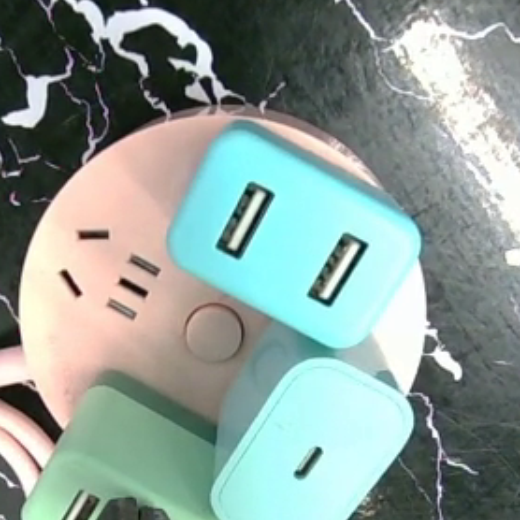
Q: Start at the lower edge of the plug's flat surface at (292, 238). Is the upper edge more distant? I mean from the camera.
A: No.
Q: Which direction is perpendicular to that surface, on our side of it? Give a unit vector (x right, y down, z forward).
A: (0.02, 0.19, -0.98)
